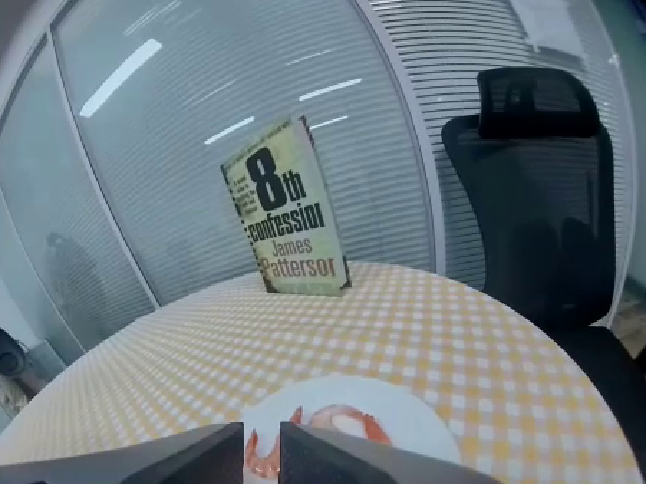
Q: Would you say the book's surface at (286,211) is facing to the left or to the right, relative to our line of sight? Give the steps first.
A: Normal (right, down, forward): x=-0.52, y=0.29, z=-0.80
Result: left
